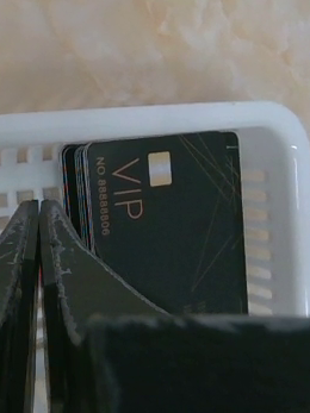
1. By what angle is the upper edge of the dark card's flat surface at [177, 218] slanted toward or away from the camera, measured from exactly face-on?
Toward the camera by 9°.
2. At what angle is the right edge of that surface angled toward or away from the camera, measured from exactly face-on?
Away from the camera by 35°.
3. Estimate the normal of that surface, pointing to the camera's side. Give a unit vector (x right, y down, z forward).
(0.54, 0.11, -0.83)
